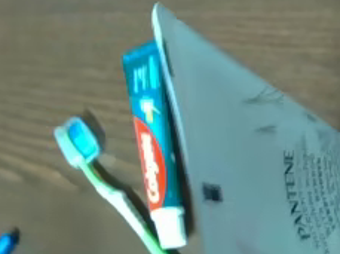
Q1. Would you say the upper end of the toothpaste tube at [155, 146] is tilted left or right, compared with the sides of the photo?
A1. left

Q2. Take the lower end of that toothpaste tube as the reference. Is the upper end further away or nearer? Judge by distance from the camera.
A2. further away

